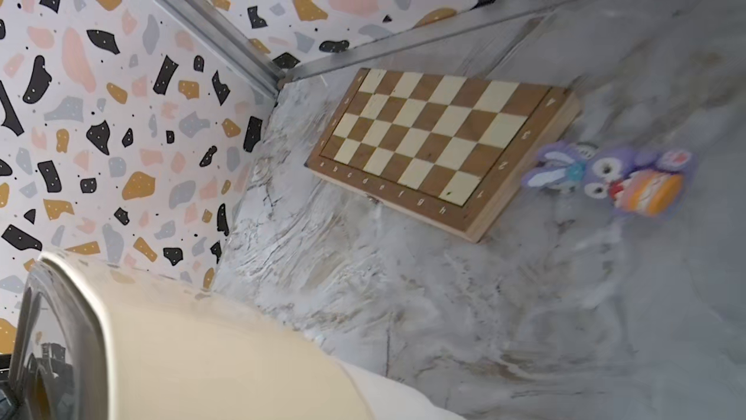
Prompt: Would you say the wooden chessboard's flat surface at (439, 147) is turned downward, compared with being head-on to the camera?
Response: No.

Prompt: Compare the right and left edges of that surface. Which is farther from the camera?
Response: The left edge.

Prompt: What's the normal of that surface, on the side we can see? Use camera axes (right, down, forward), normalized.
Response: (-0.49, -0.42, -0.77)

